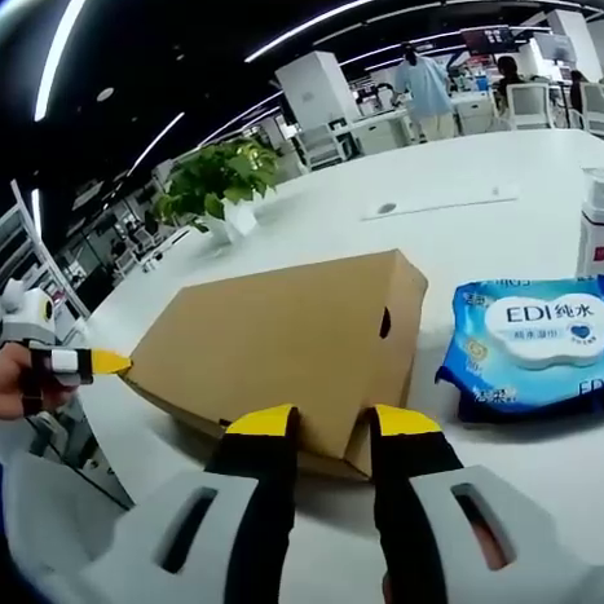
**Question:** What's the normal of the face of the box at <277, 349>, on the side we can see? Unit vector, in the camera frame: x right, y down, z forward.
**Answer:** [-0.47, -0.66, -0.59]

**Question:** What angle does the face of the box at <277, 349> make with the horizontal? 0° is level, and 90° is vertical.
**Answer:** 5°

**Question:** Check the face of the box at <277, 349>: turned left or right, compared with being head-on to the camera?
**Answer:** left

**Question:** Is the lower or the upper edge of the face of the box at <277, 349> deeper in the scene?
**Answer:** the upper edge

